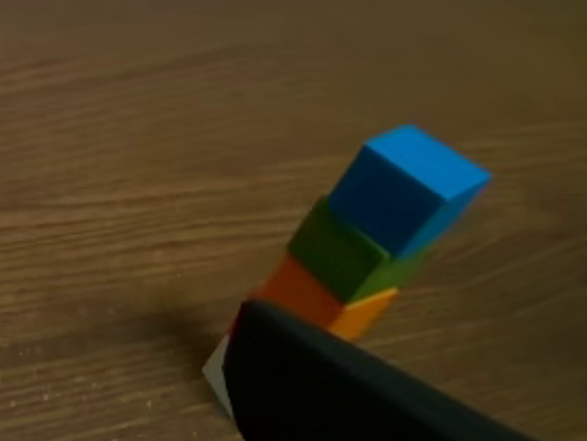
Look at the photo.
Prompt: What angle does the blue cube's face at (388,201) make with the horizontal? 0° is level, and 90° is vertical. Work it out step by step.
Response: Normal (right, down, forward): x=-0.62, y=0.27, z=-0.74
Up: x=0.43, y=-0.70, z=-0.57
Result: 88°

